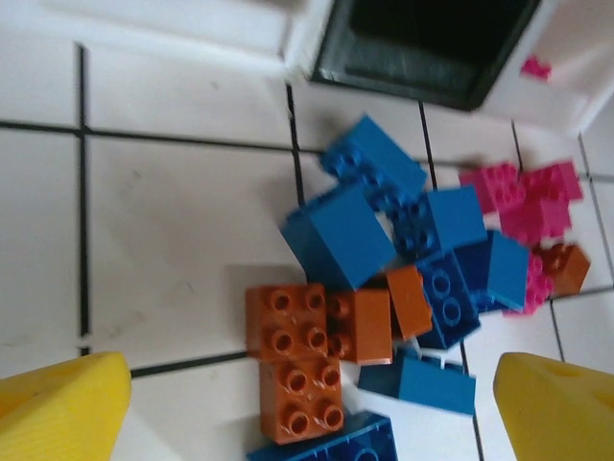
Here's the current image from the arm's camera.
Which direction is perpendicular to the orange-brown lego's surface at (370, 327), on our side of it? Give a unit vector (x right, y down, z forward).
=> x=0.45, y=-0.23, z=-0.86
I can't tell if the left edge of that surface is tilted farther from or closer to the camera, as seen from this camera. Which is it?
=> Closer.
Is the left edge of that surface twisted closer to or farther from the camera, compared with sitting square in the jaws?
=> Closer.
